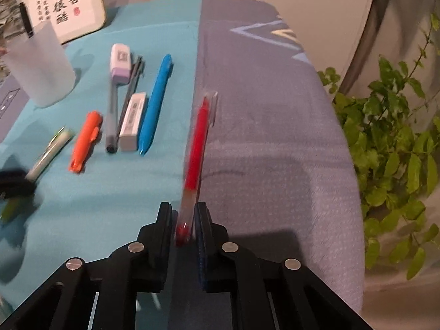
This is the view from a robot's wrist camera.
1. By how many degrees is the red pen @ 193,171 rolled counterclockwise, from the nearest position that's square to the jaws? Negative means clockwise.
-14
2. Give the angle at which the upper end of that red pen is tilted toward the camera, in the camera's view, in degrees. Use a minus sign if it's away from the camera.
-29
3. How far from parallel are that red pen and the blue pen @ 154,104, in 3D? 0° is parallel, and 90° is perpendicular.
4 deg
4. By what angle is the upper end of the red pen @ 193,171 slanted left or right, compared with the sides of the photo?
right by 10 deg
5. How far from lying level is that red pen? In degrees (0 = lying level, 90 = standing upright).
0 deg
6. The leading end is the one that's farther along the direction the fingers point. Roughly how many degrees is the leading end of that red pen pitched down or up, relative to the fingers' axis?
up by 46 deg
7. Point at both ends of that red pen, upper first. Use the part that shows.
206,96 and 180,246
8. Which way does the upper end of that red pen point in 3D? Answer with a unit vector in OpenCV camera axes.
[0.09, -0.88, 0.47]
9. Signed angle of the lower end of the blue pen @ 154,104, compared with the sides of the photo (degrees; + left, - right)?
15
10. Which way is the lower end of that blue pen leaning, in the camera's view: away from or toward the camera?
toward the camera
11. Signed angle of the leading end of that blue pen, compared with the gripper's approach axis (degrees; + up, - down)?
45
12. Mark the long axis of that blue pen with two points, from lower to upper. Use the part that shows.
142,154 and 169,54
